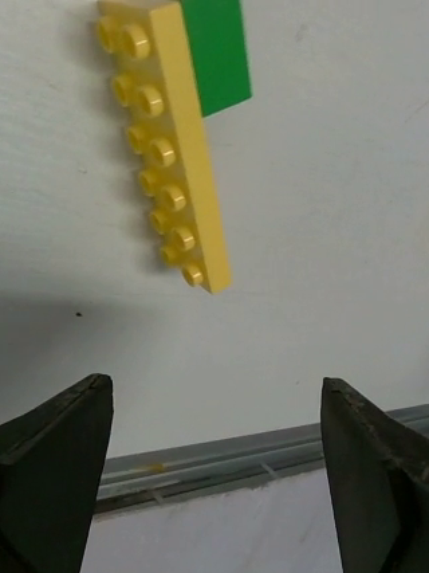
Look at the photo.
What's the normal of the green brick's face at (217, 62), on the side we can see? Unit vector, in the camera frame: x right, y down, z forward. [0.54, 0.45, -0.71]
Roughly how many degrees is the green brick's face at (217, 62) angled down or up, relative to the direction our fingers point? 13° up
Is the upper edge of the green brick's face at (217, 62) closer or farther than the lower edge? closer
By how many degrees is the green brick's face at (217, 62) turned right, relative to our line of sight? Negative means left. 34
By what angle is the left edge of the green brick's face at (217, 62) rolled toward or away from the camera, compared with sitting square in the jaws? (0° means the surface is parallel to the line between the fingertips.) 35° toward the camera
